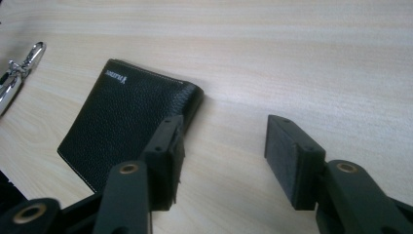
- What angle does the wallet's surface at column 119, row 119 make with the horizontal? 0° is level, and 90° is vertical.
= 1 degree
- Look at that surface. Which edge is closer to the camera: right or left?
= right
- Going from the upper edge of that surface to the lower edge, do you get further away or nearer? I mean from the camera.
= nearer
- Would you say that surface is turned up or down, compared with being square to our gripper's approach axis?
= up
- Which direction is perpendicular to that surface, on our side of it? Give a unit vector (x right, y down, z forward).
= (-0.46, -0.26, -0.85)
